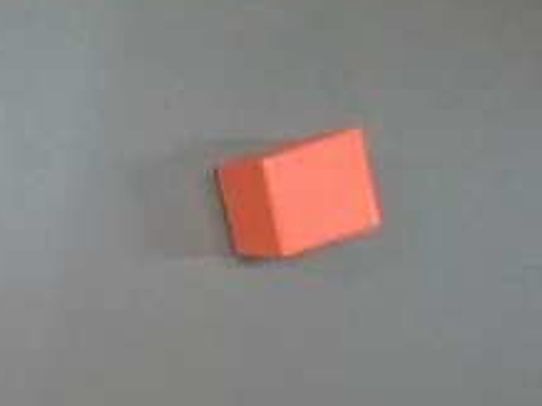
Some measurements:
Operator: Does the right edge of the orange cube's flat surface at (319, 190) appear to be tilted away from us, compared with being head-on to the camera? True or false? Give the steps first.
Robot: Normal (right, down, forward): [0.48, -0.01, -0.87]
Result: true
